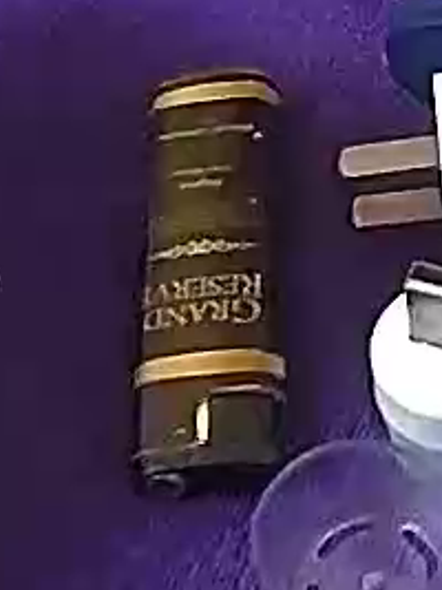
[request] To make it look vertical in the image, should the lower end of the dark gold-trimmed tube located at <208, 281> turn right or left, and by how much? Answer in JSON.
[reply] {"turn": "none", "degrees": 0}
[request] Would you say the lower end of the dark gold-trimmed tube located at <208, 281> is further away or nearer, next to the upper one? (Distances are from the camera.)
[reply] Nearer
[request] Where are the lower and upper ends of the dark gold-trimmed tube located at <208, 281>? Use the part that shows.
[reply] <211, 491> and <209, 71>
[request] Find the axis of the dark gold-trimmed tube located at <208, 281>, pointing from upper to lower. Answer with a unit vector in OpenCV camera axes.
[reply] [0.01, 0.82, -0.57]
